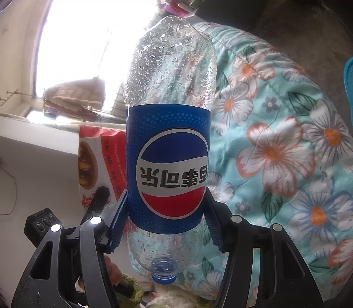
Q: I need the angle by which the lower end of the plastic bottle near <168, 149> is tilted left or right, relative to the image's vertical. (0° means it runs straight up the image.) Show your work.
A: Ends: lower <164, 284>; upper <172, 16>
Result: 2° left.
